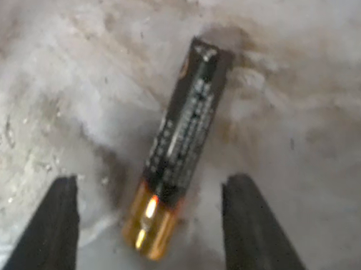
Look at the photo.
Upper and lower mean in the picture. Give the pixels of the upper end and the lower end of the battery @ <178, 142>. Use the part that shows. <213, 44> and <139, 254>
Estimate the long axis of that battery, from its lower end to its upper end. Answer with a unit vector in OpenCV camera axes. [0.37, -0.89, -0.27]
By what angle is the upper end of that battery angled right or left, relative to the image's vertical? 19 deg right
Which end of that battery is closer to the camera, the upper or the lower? the upper end
